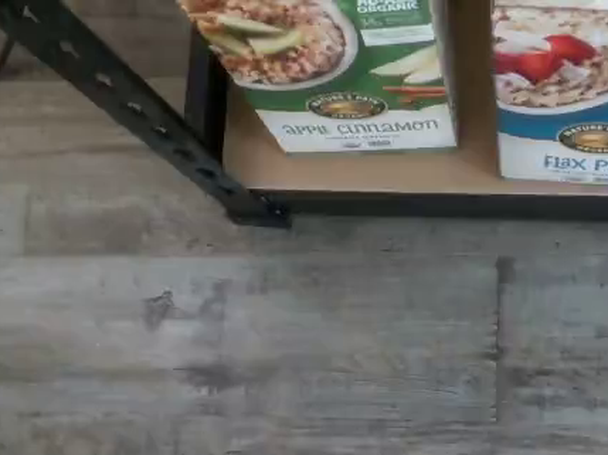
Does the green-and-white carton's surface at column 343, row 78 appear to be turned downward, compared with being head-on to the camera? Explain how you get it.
Normal (right, down, forward): [-0.04, 0.95, -0.29]
Result: Yes.

